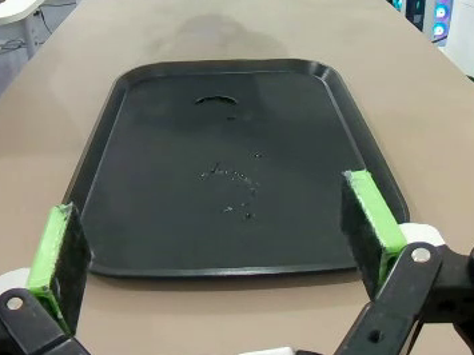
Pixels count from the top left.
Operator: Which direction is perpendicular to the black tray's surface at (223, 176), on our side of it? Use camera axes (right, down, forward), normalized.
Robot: (-0.02, -0.78, -0.62)
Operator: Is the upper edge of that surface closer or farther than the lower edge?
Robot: farther
